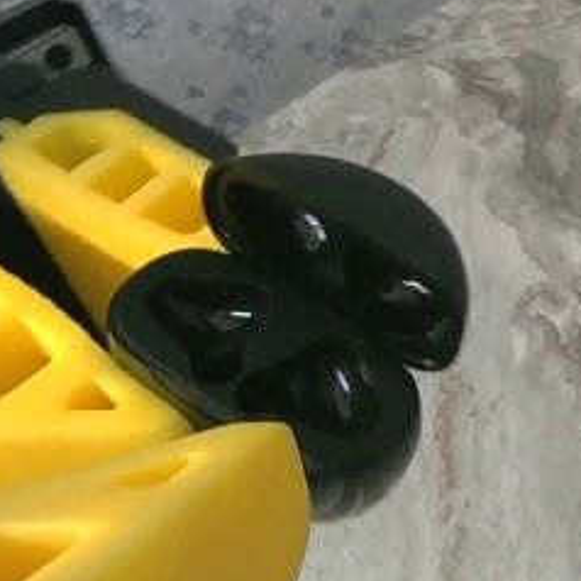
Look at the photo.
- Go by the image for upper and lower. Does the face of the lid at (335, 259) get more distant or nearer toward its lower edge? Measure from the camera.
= More distant
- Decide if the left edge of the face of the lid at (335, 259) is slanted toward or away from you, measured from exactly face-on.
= Away
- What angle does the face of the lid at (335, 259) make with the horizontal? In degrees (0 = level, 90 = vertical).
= 64°
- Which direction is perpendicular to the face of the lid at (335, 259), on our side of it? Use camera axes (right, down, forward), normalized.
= (-0.64, 0.47, -0.61)
